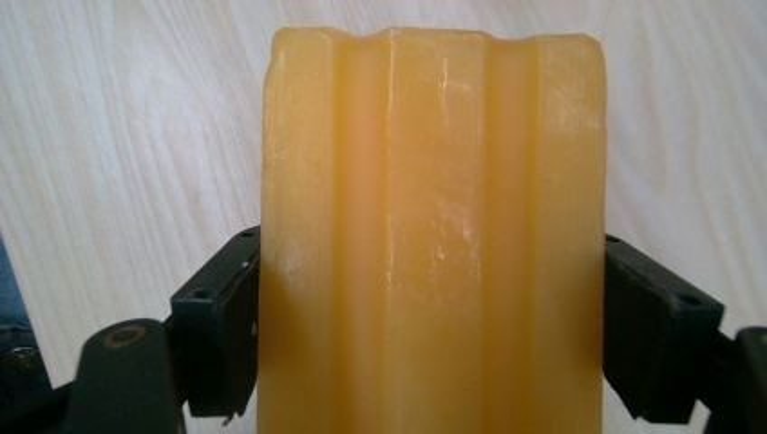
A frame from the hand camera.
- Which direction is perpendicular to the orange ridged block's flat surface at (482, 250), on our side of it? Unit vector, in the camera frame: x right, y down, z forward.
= [0.07, -0.01, -1.00]
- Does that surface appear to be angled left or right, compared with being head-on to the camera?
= Right
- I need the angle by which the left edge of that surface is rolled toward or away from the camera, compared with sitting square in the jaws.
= Toward by 4°
